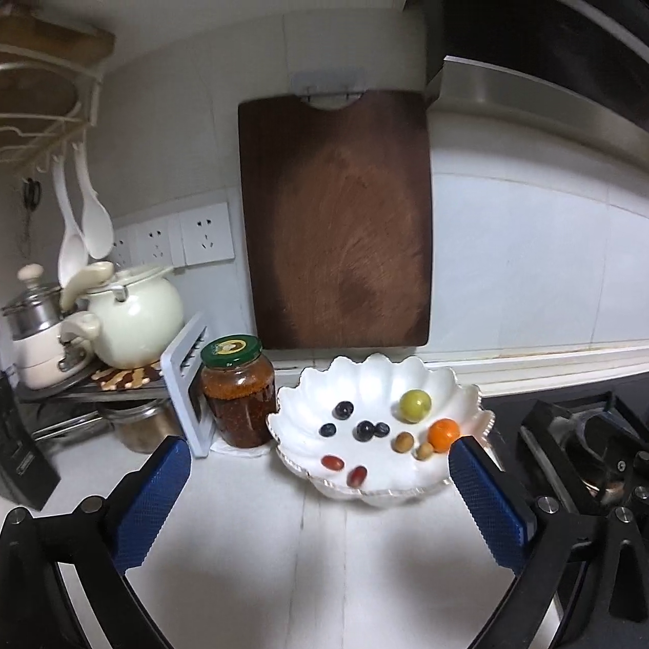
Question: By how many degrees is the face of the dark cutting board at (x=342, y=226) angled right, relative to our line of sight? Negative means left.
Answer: 0

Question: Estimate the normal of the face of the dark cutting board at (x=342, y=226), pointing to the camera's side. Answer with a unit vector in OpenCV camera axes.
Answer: x=-0.06, y=0.35, z=-0.94

